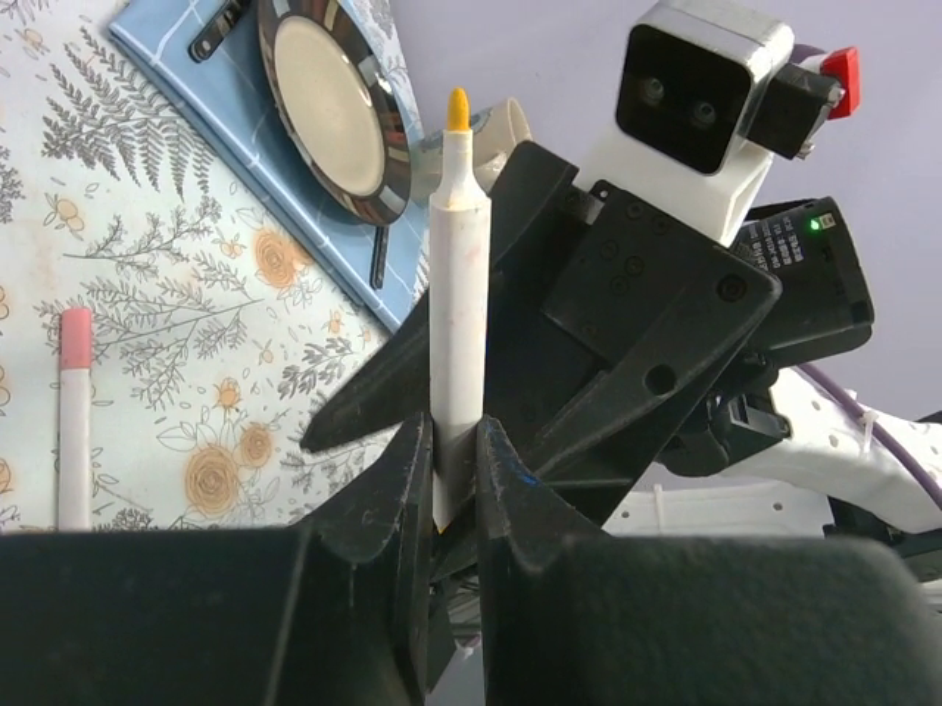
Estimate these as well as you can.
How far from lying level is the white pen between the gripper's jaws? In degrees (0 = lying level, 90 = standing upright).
22 deg.
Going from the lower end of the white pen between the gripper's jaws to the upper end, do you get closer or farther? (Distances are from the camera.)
Closer.
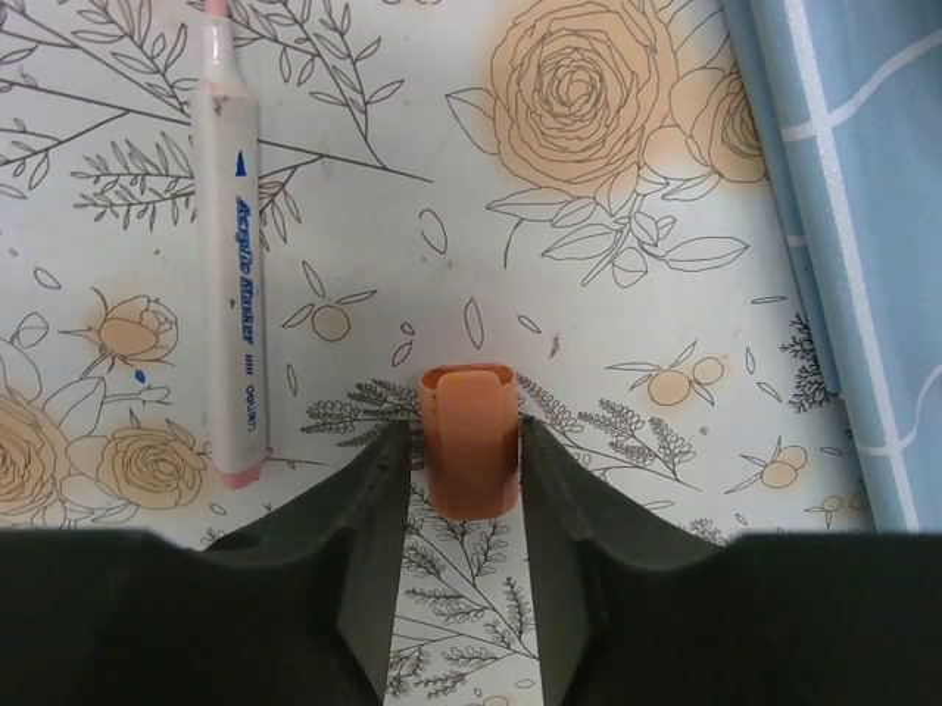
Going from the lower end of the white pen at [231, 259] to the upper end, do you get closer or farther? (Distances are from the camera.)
Closer.
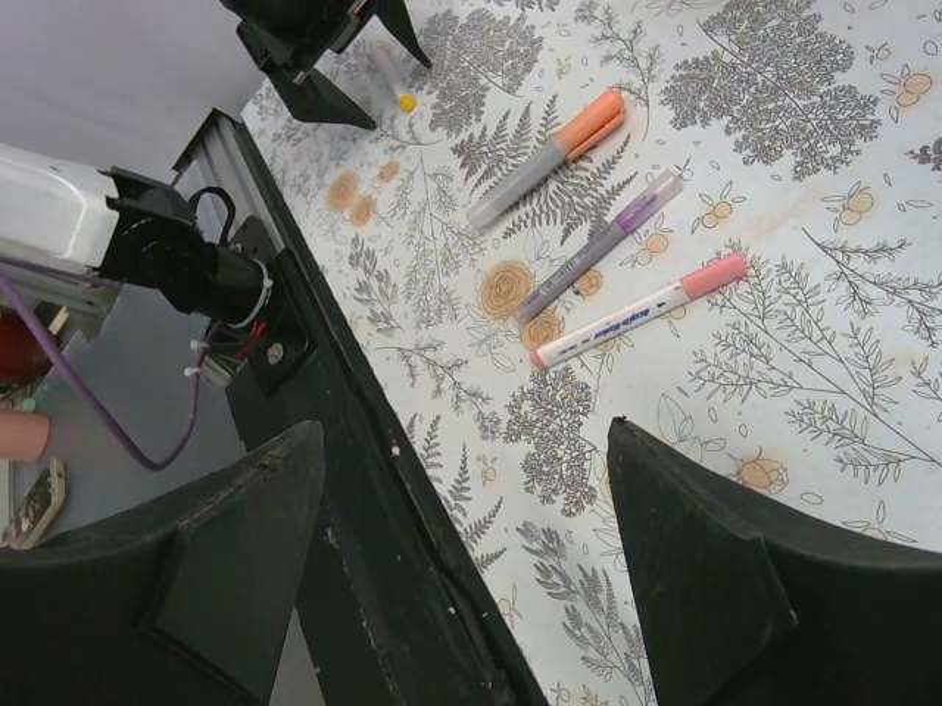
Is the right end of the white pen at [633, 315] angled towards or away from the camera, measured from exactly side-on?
Towards the camera.
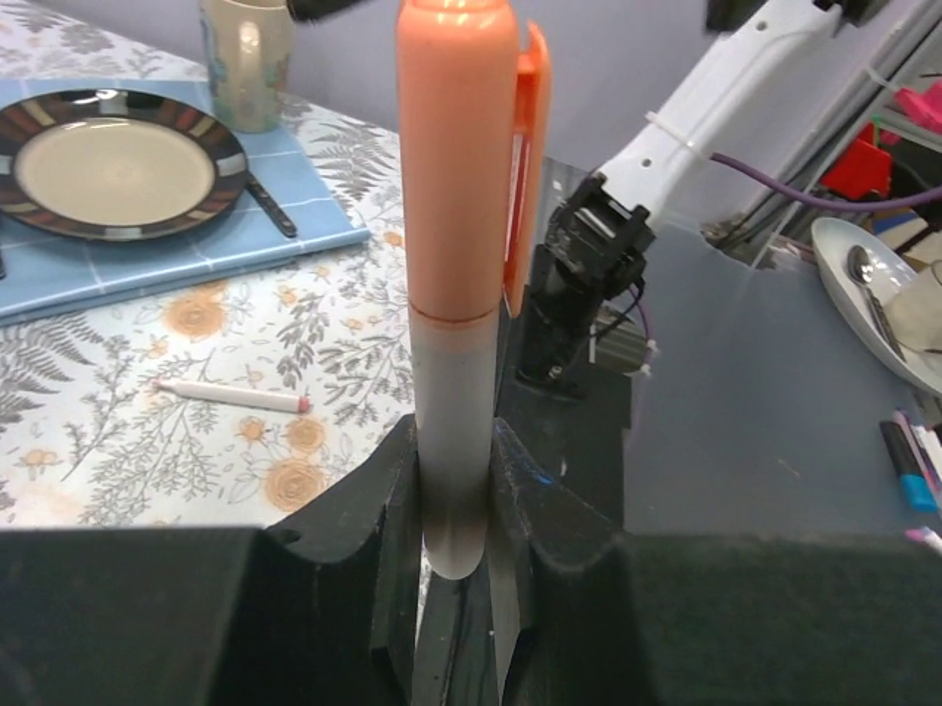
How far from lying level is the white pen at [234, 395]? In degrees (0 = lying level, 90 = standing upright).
1 deg.
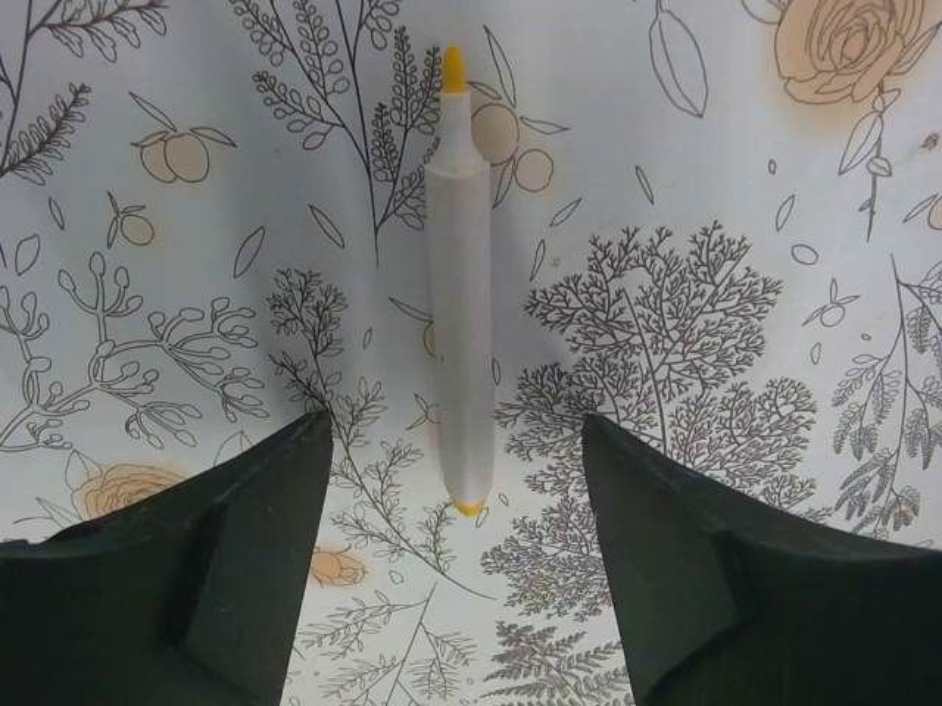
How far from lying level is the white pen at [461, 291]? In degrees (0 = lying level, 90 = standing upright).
0 deg.
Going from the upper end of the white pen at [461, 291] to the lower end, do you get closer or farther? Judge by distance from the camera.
Farther.
